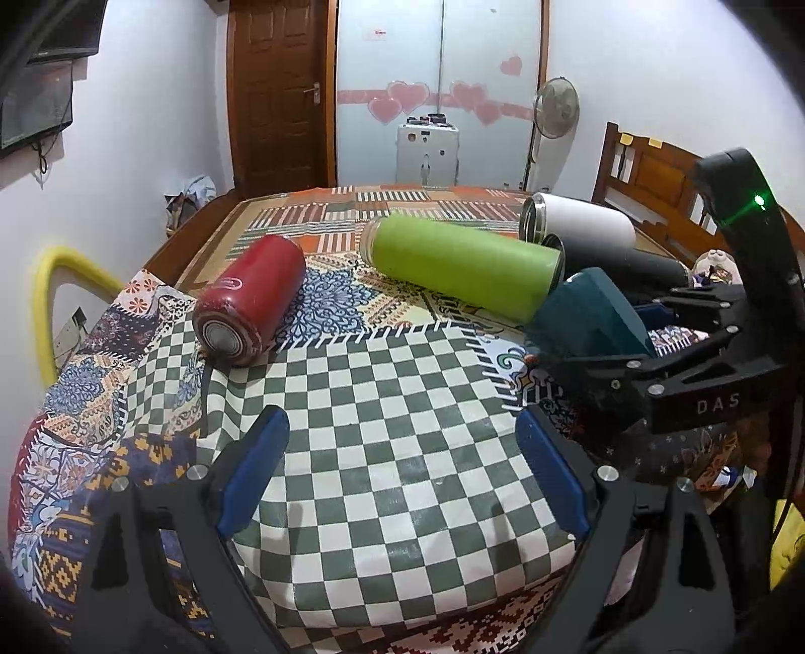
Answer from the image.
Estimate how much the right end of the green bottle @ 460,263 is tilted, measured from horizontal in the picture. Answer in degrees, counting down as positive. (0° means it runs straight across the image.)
18
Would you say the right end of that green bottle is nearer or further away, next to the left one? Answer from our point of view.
nearer
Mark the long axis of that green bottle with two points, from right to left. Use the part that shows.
556,297 and 361,234
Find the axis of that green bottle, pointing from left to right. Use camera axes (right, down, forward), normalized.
(0.83, 0.36, -0.42)
